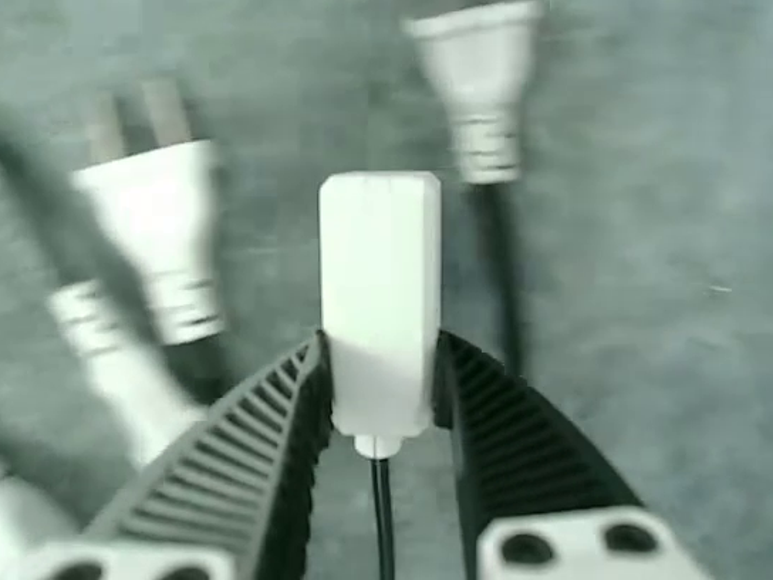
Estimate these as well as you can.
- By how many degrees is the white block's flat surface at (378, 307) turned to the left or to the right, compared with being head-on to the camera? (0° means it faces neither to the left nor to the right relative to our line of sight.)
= left by 10°
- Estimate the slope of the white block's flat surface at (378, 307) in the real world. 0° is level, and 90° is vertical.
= 17°
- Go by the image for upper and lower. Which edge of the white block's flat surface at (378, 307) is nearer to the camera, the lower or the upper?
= upper
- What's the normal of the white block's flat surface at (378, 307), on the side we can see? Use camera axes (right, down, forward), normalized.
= x=-0.16, y=0.22, z=-0.96
